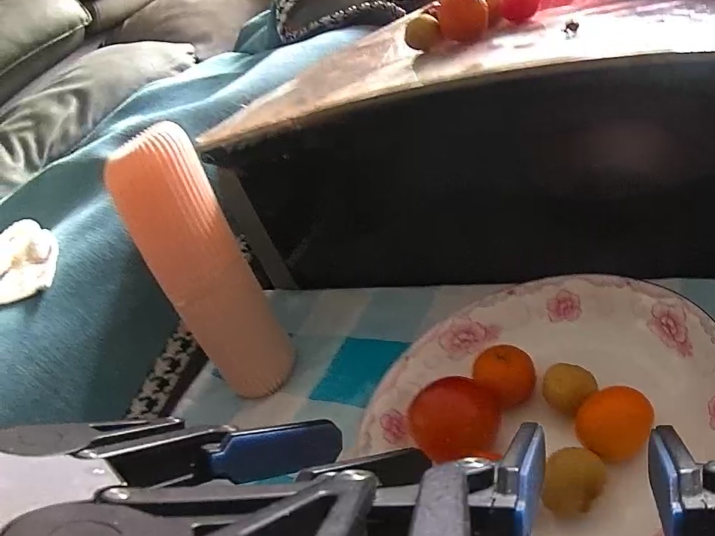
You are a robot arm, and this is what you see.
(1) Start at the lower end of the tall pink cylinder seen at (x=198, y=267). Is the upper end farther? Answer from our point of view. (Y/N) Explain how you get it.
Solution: Ends: upper (x=134, y=137); lower (x=275, y=390)
Axis, lower to upper (right, down, forward): [-0.37, -0.80, -0.48]
Result: N
